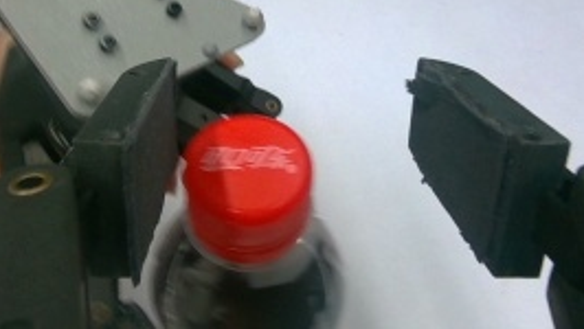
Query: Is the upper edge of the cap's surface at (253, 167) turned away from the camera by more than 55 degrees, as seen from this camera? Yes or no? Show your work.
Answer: Normal (right, down, forward): x=0.03, y=-0.58, z=-0.82
Result: No
